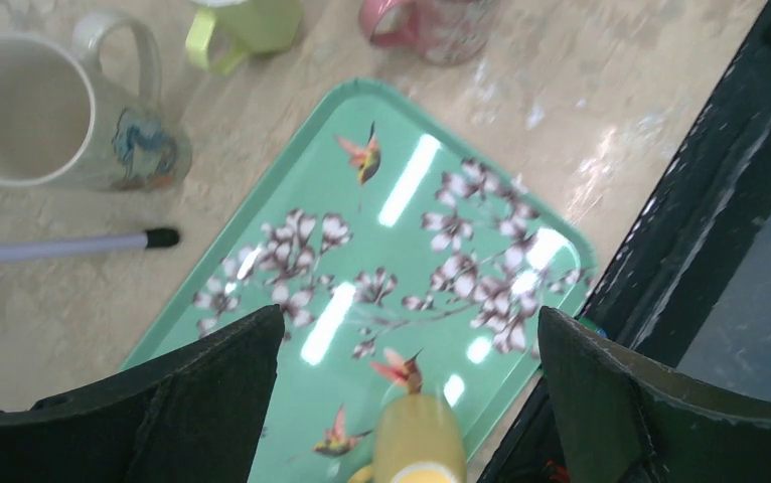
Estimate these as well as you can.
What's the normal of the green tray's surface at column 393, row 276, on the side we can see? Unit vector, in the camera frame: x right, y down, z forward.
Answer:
[-0.04, 0.00, -1.00]
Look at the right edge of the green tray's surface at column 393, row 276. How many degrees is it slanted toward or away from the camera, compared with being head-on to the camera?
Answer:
2 deg toward the camera.
